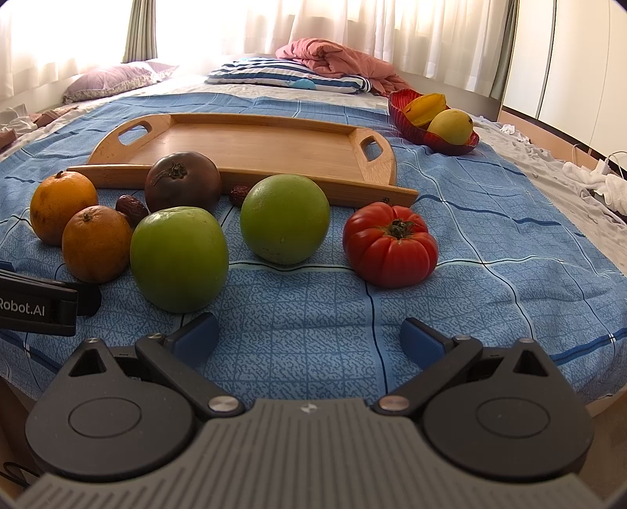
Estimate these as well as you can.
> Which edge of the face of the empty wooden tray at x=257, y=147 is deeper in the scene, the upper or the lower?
Upper
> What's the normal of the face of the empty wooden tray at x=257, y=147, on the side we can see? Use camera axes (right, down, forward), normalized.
(0.12, -0.76, -0.63)
